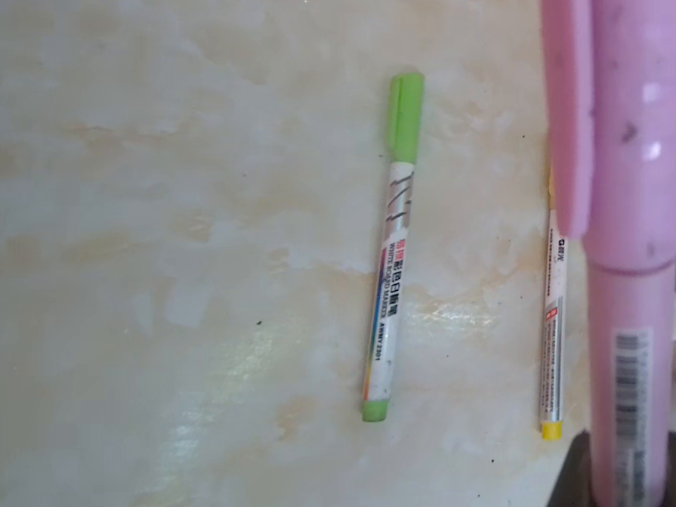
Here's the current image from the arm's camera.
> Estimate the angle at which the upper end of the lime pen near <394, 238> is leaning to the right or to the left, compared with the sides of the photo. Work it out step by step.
Ends: upper <411, 71>; lower <376, 421>
Result: 6° to the right
